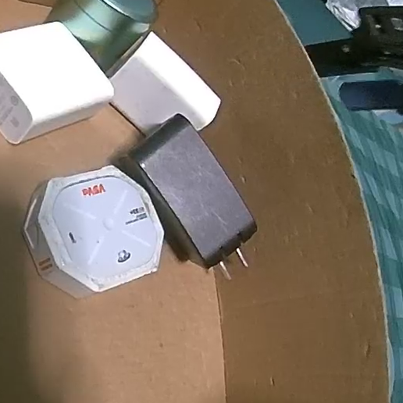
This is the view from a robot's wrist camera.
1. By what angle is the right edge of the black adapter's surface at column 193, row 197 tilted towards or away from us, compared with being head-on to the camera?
Away by 28 degrees.
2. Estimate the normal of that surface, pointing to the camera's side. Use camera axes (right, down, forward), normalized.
(0.48, -0.16, -0.86)
